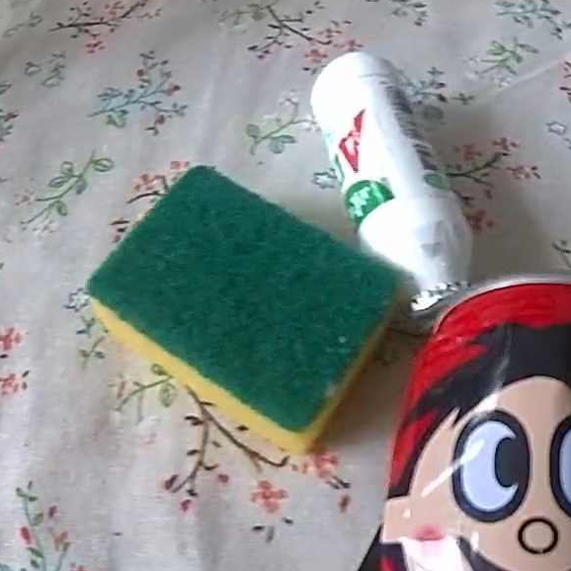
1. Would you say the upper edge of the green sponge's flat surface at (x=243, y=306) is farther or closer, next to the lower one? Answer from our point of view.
farther
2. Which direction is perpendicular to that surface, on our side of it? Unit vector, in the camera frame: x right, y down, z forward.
(-0.04, -0.51, -0.86)
